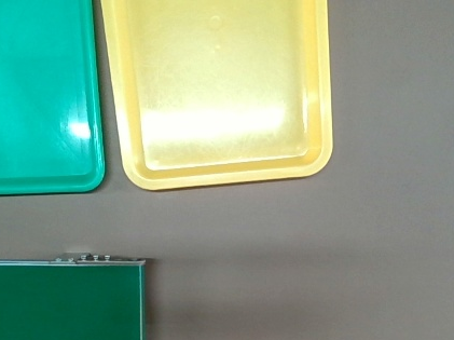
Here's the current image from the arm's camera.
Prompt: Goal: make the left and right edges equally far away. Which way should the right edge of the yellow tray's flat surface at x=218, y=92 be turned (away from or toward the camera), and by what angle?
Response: turn it toward the camera by 1 degree

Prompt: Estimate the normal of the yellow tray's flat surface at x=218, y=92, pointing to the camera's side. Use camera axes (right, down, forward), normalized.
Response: [0.04, -0.01, -1.00]

